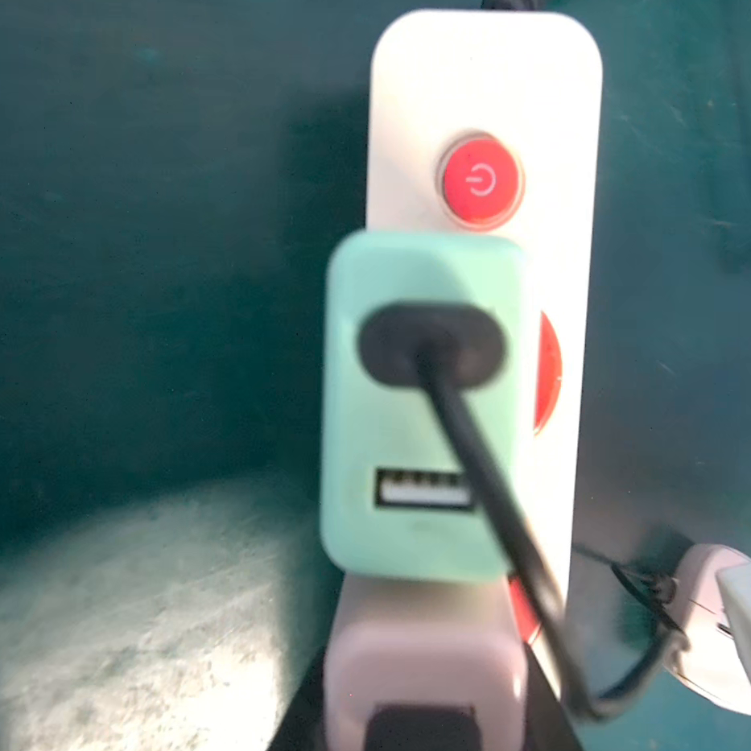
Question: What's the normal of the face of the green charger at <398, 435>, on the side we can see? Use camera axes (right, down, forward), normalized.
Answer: x=-0.11, y=0.19, z=-0.98

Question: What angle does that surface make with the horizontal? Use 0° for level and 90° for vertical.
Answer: 37 degrees

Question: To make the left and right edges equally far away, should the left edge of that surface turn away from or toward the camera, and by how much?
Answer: turn it 4 degrees toward the camera

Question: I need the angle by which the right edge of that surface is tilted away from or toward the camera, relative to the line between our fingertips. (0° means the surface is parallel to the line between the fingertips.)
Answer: 2 degrees toward

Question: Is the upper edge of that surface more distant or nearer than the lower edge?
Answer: nearer

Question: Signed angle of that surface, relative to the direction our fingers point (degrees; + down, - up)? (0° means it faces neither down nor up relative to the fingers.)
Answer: -19

